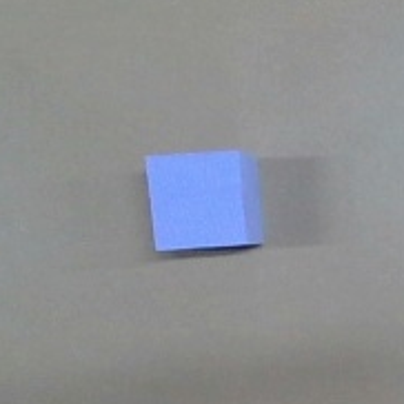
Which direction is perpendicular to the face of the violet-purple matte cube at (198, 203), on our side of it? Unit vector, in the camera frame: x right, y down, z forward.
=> [-0.26, -0.03, -0.96]
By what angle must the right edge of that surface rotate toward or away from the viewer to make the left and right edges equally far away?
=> Turn it 15 deg away from the viewer.
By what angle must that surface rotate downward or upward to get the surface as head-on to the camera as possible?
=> Turn it 2 deg down.
